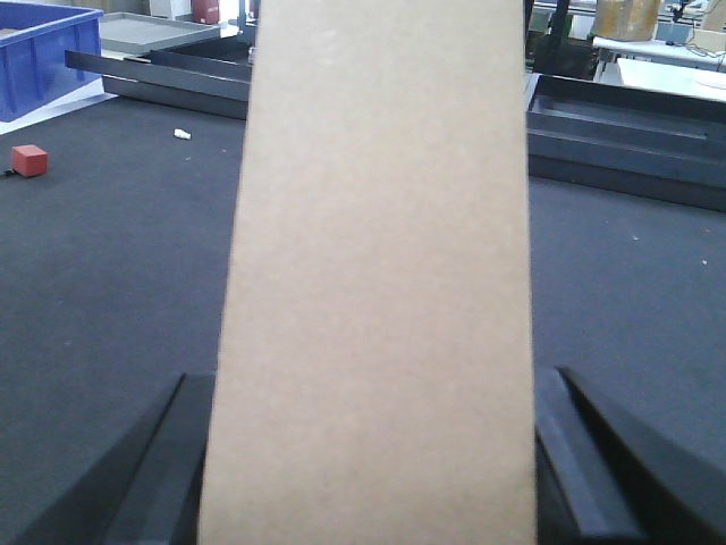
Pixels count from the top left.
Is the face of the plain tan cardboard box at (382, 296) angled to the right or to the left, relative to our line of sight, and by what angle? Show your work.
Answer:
Normal (right, down, forward): x=0.01, y=-0.20, z=-0.98
Result: 2° to the right
